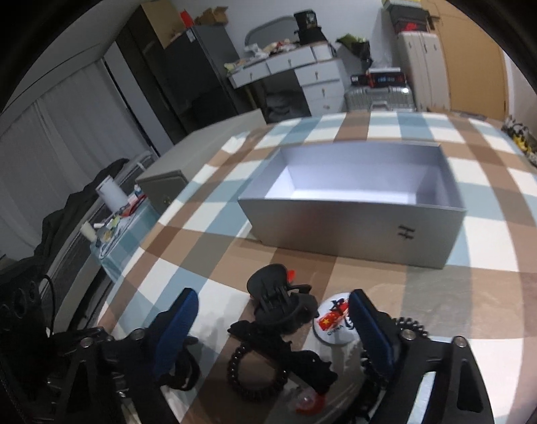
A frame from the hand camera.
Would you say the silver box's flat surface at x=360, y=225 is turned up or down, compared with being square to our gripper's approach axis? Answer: Down.
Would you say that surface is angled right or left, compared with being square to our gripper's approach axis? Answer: Left.
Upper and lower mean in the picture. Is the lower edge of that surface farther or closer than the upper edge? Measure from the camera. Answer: Farther.
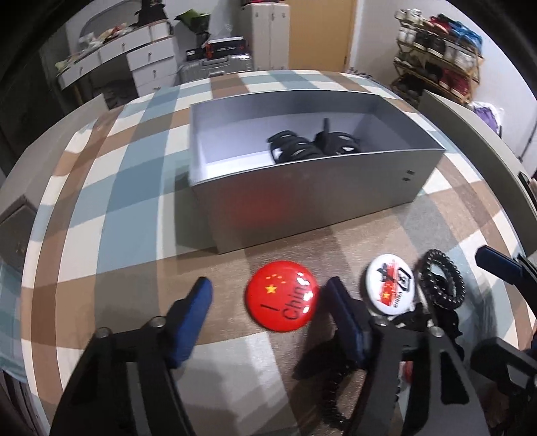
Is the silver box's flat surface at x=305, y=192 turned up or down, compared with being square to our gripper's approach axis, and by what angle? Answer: 41° down.
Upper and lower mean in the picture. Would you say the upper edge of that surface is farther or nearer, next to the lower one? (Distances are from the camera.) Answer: Nearer.
